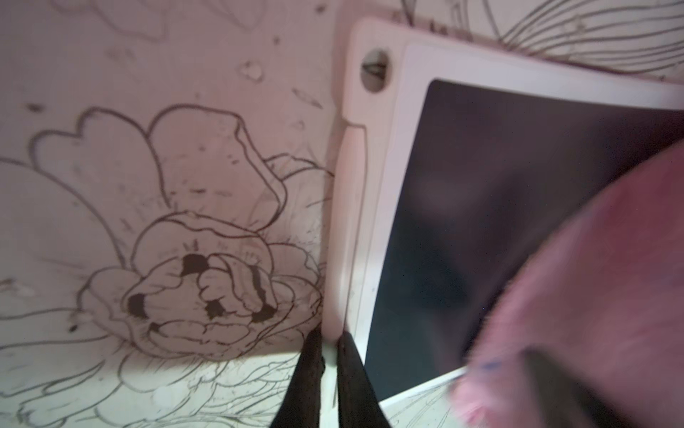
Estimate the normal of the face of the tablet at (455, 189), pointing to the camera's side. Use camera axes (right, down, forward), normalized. x=0.34, y=0.47, z=-0.82
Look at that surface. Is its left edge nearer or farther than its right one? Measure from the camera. nearer
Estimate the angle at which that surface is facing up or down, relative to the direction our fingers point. down by 2 degrees
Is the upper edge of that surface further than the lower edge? no
